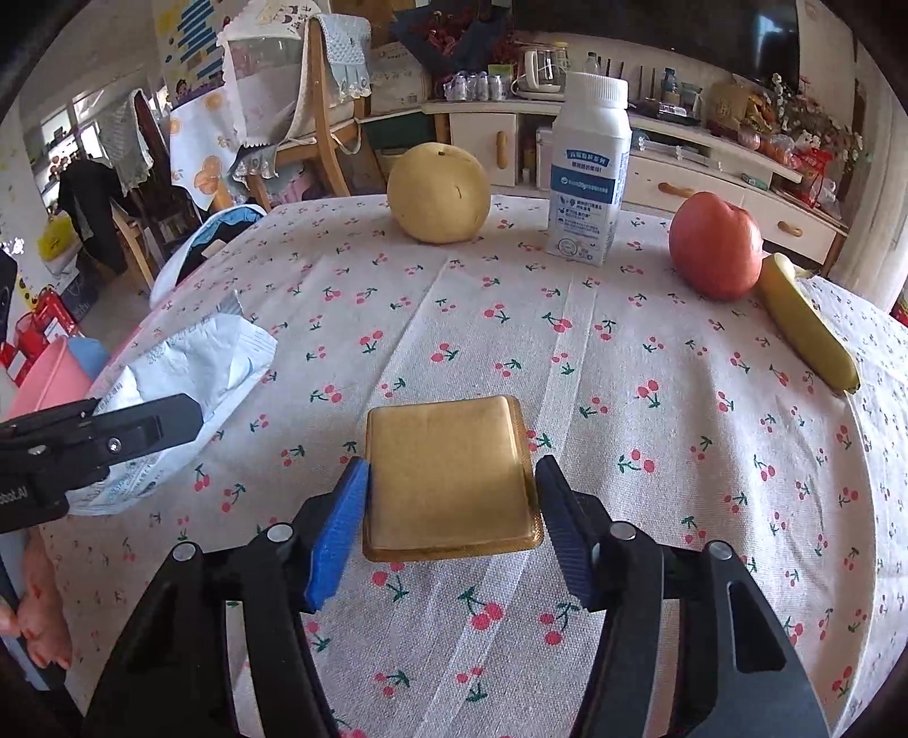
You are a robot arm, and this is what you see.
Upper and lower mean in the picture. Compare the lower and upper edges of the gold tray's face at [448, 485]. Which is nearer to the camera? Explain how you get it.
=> Normal (right, down, forward): (-0.06, -0.59, -0.80)
Result: the lower edge
